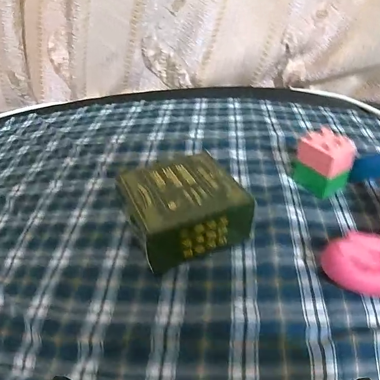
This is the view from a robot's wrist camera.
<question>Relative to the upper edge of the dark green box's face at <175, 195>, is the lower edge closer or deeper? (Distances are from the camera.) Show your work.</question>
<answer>Normal (right, down, forward): (-0.03, -0.80, -0.60)
Result: Closer.</answer>
